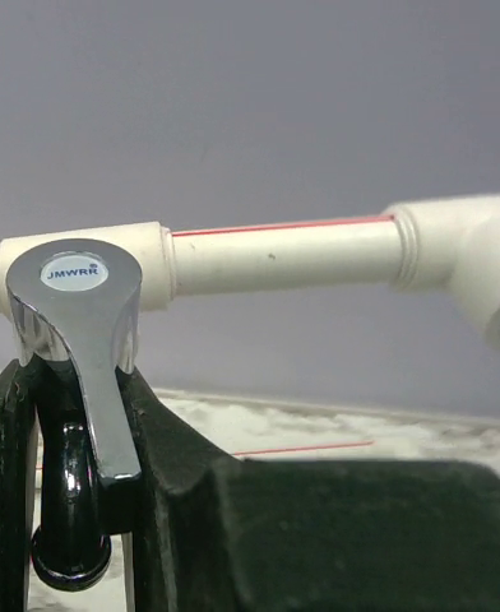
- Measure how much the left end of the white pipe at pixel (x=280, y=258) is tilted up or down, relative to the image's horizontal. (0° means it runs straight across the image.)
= 4 degrees down
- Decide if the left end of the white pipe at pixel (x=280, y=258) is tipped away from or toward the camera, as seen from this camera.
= toward the camera
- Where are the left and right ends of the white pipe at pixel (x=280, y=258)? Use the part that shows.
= (x=174, y=265) and (x=400, y=249)
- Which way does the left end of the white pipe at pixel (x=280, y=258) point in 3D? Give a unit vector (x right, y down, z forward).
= (-0.96, 0.07, -0.26)
